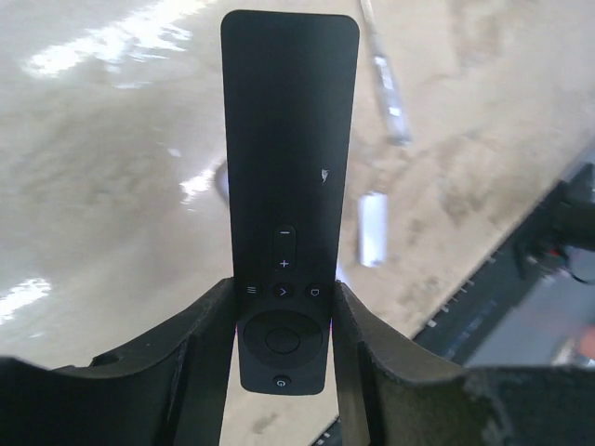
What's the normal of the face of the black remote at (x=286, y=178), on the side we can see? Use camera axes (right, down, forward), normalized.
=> x=-0.04, y=0.43, z=-0.90
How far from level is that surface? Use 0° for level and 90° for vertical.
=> 36°.
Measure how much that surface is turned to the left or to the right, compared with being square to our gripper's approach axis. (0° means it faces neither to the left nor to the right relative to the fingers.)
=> 2° left.
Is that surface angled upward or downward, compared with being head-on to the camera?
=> Down.
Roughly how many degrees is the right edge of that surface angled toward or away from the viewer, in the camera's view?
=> 4° toward.
